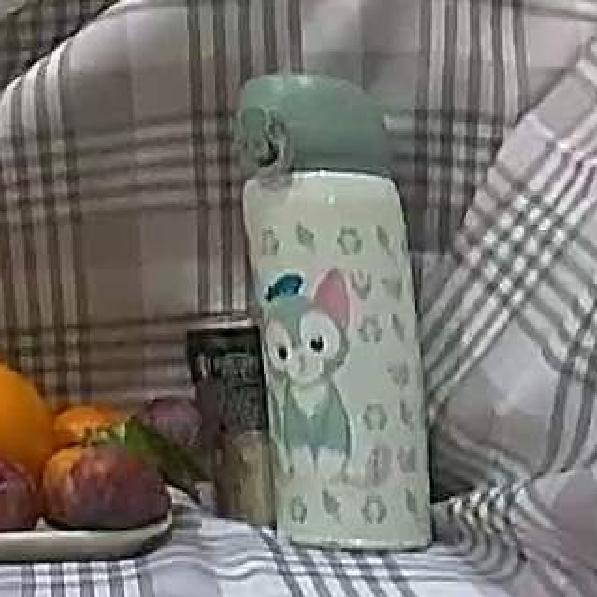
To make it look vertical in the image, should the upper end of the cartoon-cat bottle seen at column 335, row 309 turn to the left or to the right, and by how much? turn it right by 6°
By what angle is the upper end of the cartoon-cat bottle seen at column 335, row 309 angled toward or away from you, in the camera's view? away by 3°
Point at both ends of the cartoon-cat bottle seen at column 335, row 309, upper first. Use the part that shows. column 305, row 75 and column 350, row 547
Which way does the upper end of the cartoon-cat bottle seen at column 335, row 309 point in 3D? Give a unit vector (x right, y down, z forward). (-0.04, -1.00, 0.05)
